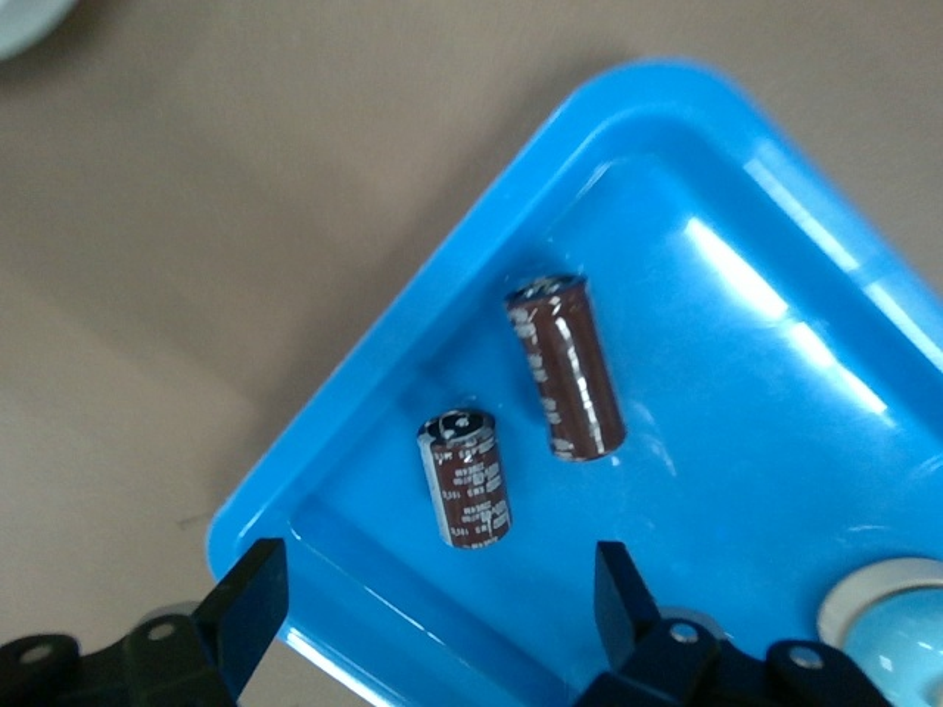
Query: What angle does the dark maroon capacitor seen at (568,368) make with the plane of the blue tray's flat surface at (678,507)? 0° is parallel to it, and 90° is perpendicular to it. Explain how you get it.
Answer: Ends: upper (541,279); lower (594,458)
Axis, lower to upper (right, down, forward): (-0.32, -0.88, -0.34)
Other normal: (-0.09, 0.35, -0.93)
Result: 2°
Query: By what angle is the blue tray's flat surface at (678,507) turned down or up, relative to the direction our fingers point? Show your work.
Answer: Normal (right, down, forward): (-0.09, 0.35, -0.93)
Fingers: (0.01, -0.08, 1.00)
Result: down by 16°
